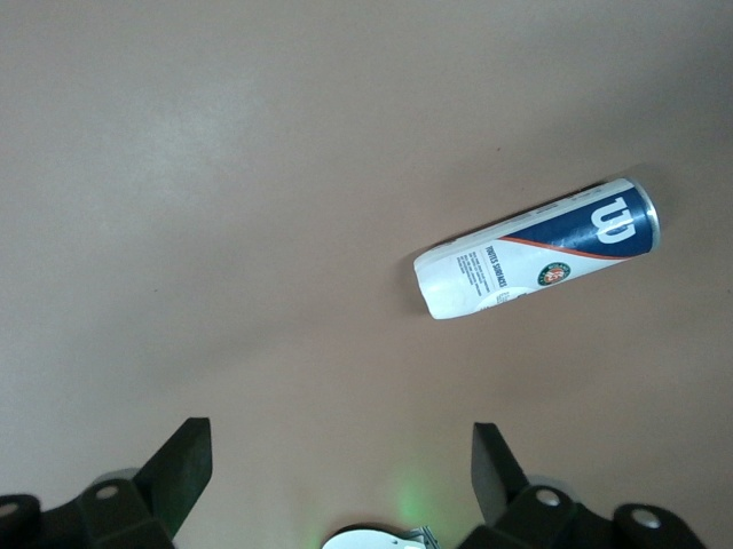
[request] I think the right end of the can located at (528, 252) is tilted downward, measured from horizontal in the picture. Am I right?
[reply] No.
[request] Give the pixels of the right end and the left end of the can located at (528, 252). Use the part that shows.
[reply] (653, 205) and (421, 292)
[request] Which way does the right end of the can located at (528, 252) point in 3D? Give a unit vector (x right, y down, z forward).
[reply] x=0.91, y=-0.36, z=-0.19
